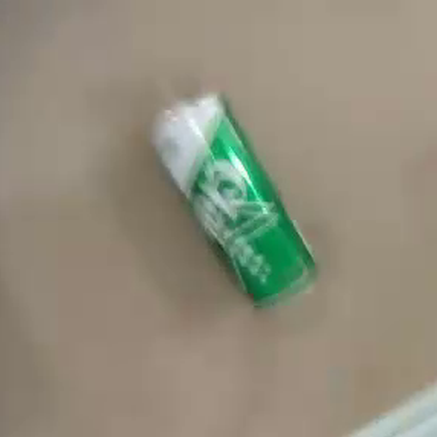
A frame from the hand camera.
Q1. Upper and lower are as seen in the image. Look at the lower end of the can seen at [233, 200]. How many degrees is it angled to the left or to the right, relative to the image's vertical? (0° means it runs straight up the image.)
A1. 31 degrees to the right

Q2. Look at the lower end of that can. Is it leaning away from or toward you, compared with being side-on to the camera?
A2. away from me

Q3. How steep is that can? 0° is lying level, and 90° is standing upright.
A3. 0 degrees

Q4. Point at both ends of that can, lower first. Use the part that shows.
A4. [294, 295] and [176, 103]

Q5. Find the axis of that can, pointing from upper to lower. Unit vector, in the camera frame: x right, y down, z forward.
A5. [0.54, 0.82, 0.18]

